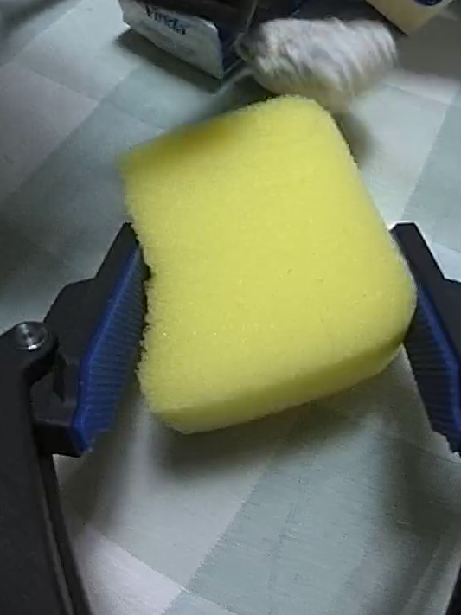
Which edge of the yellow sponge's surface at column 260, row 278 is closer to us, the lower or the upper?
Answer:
lower
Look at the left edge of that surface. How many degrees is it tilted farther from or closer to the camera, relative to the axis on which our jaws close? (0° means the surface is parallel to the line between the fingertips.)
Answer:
farther by 6 degrees
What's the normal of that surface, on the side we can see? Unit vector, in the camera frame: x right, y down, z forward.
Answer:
[-0.16, -0.22, -0.96]
